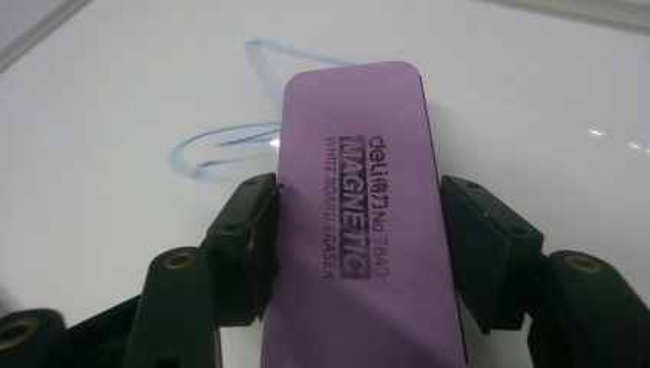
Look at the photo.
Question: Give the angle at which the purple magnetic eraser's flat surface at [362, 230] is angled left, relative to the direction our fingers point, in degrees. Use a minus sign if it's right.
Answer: 13

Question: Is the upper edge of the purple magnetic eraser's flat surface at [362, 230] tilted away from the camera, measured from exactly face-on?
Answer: yep

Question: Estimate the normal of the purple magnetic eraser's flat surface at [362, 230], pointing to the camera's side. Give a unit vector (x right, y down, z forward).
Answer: [-0.16, -0.40, -0.90]

